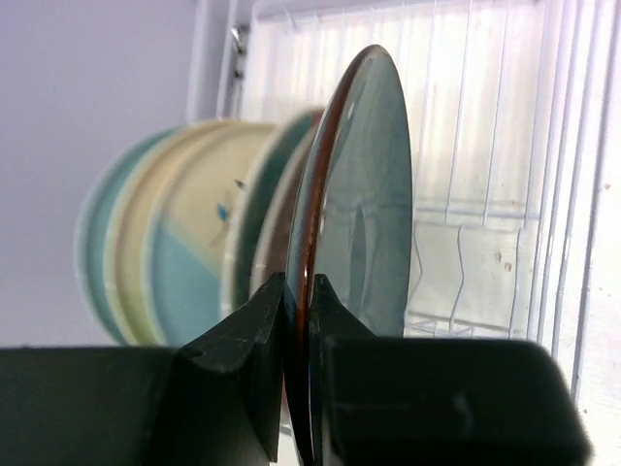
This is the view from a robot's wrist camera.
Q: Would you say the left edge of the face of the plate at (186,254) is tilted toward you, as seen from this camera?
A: Yes
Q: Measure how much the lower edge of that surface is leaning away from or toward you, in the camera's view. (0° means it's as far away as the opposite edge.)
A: Away by 5 deg
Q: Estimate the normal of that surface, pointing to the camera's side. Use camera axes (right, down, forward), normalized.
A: (0.71, 0.03, -0.70)
